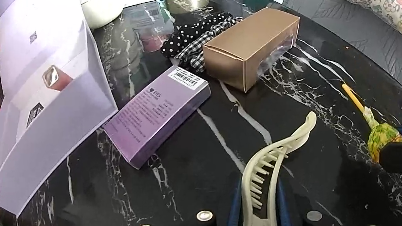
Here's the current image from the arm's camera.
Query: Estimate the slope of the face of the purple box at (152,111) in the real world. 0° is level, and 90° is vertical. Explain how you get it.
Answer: Normal (right, down, forward): x=-0.21, y=-0.59, z=-0.78
Up: x=-0.21, y=-0.60, z=-0.77
Result: 1 degree
